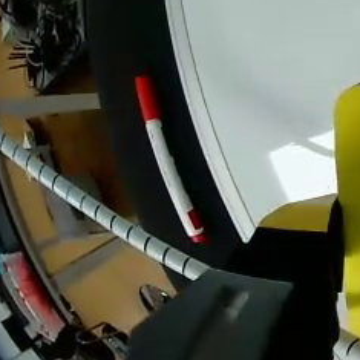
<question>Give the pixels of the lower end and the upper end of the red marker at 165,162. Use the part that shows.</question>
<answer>201,243 and 140,76</answer>
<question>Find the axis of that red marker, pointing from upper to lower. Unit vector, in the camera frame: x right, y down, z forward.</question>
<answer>(0.36, 0.93, 0.07)</answer>
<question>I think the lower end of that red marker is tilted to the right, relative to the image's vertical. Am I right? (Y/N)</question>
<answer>Y</answer>
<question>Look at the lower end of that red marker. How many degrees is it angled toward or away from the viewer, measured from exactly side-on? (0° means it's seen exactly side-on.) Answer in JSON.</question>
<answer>{"direction": "none", "degrees": 0}</answer>
